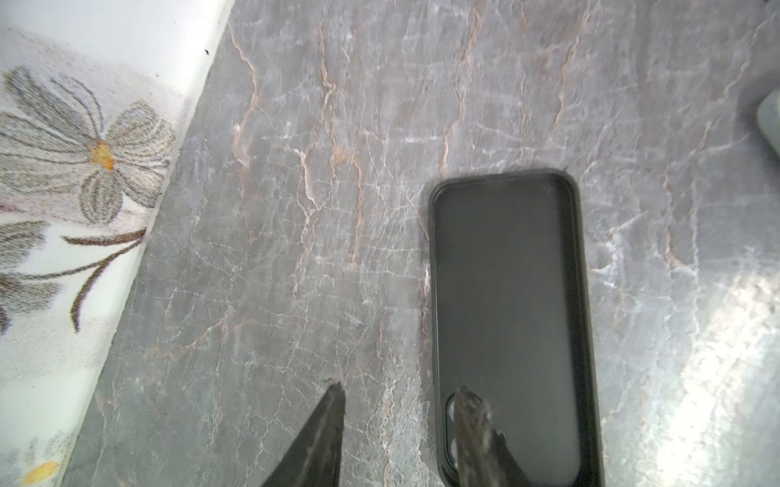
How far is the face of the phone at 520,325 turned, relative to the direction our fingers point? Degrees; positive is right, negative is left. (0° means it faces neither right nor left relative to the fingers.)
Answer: -20
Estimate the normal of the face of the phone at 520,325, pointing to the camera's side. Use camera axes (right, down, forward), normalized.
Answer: (-0.32, -0.07, -0.95)
